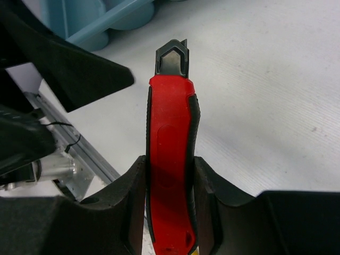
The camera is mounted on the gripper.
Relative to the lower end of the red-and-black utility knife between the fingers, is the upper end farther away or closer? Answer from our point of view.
closer
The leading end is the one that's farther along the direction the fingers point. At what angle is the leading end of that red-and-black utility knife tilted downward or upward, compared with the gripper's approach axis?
upward by 50 deg
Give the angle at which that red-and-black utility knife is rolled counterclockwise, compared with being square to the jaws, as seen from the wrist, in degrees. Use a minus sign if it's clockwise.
-2
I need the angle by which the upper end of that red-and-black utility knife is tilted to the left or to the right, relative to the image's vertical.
to the right by 1 deg
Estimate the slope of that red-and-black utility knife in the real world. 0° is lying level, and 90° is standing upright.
8 deg
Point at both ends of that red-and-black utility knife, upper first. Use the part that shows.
(172,39) and (170,254)
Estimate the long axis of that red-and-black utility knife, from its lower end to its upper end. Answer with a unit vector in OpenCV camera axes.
(0.01, -0.99, -0.14)
